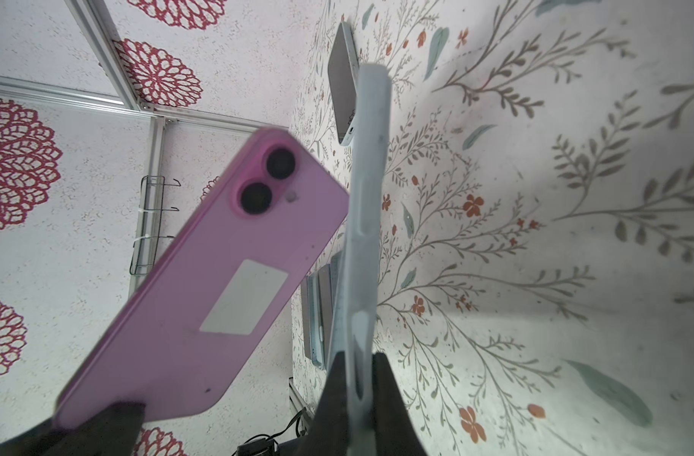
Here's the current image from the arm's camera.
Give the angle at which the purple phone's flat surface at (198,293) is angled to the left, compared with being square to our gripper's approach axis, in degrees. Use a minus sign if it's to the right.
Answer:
-35
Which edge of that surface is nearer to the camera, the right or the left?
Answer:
the left edge
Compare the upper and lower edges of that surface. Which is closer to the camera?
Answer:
the upper edge
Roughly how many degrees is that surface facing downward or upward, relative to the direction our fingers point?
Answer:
6° downward
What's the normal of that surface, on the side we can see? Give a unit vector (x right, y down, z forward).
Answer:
[0.53, 0.46, -0.71]
